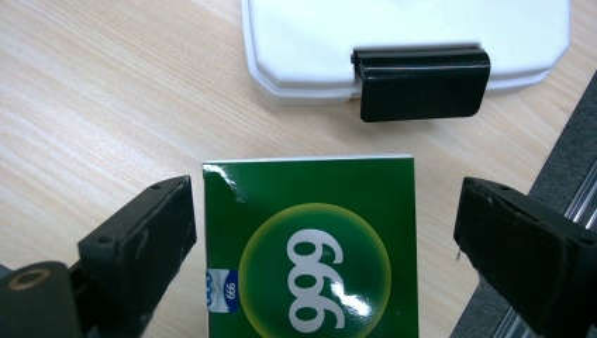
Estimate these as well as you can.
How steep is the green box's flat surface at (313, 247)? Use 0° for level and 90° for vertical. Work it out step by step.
Normal (right, down, forward): [0.04, 0.01, -1.00]
Up: [0.05, -0.01, -1.00]
Result: 1 degree
